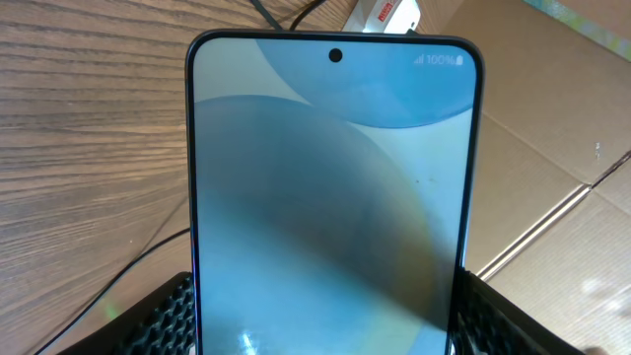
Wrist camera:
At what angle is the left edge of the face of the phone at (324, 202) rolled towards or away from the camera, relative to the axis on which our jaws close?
0 deg.
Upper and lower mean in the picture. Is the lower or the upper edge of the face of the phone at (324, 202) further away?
The lower edge.
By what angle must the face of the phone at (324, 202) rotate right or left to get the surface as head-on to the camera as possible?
Turn it 1 deg left.
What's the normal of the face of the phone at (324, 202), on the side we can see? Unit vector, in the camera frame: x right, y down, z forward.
[0.00, 0.23, -0.97]
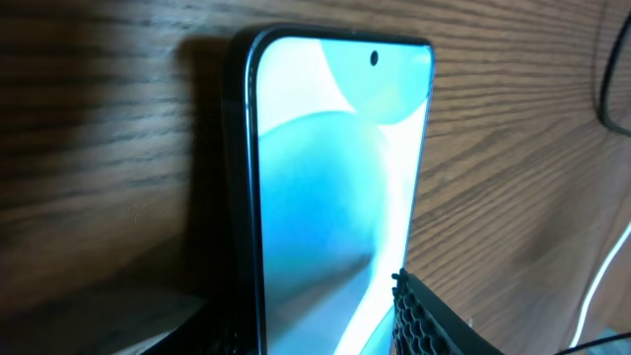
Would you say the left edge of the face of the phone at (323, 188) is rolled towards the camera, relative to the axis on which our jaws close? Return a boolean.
True
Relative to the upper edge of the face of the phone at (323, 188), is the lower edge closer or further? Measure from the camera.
Further.
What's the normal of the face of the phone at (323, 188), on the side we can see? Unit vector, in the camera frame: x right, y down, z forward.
[0.63, 0.27, -0.73]
